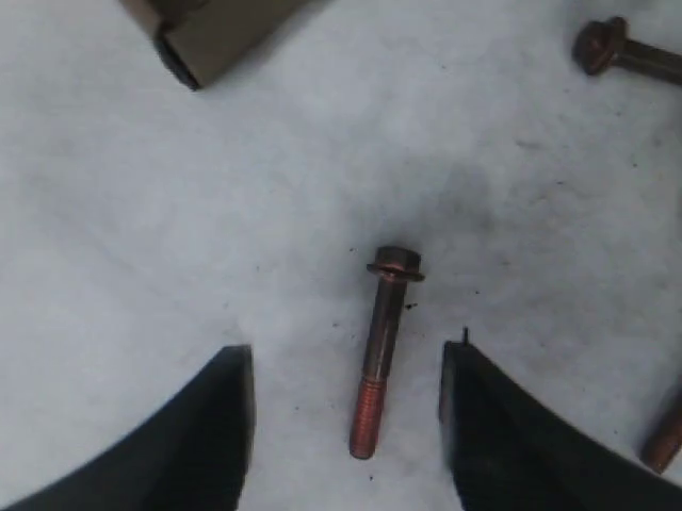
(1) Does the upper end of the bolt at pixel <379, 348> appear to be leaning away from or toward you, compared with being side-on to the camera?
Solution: Toward
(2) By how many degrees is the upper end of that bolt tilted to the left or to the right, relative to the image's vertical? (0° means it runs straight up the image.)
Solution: Right by 11 deg
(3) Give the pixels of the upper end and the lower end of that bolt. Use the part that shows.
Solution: <399, 247> and <358, 458>
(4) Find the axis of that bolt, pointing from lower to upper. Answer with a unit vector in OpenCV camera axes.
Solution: (0.18, -0.98, -0.12)
